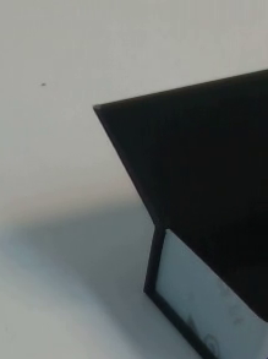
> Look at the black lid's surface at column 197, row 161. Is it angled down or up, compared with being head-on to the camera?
Up.
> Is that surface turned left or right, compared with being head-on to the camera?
Right.
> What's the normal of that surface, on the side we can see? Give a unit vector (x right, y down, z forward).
[0.25, -0.68, -0.69]
